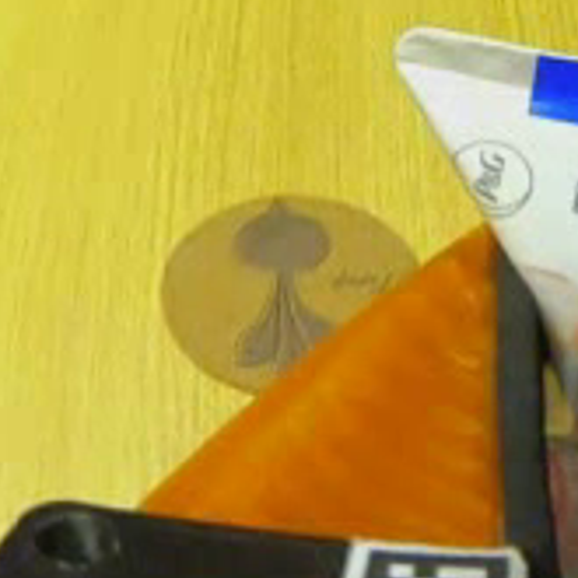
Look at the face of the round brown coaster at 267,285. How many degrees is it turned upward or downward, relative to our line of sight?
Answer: up by 29°
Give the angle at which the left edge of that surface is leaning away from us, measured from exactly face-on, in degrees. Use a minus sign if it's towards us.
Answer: 10
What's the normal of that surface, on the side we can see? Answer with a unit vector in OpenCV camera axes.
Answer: [-0.14, -0.47, -0.87]
